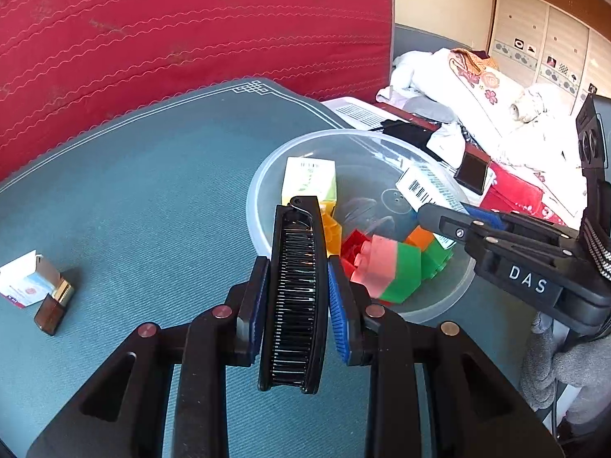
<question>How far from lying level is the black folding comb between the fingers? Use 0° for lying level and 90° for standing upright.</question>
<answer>3°</answer>
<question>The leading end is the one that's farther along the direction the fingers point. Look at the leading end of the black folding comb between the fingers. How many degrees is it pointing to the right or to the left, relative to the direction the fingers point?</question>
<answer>4° right</answer>
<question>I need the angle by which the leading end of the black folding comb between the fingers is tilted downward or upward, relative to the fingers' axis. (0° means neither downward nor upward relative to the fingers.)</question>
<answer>32° up</answer>
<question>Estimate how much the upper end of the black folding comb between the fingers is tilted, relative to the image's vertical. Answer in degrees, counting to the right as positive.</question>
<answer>3</answer>
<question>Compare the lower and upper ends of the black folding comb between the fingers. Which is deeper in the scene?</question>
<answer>upper</answer>
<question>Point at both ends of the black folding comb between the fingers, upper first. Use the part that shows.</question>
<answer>(x=301, y=195) and (x=290, y=393)</answer>
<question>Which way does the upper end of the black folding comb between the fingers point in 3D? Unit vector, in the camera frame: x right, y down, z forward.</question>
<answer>(0.02, -0.81, 0.58)</answer>
